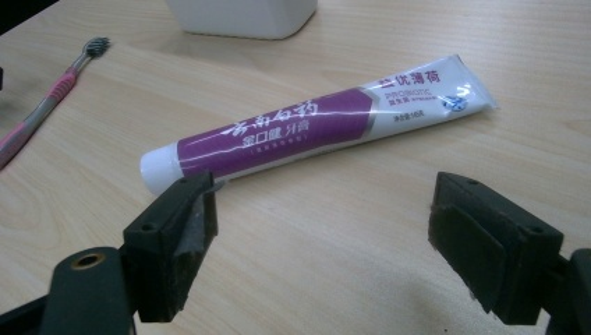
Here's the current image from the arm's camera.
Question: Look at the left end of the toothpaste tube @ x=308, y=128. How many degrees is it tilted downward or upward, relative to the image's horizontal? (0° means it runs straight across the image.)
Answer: down by 15°

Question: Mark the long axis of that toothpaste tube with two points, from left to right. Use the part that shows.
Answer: x=142, y=174 and x=490, y=78

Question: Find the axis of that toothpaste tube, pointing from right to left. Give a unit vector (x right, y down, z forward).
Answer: x=-0.96, y=0.27, z=-0.02

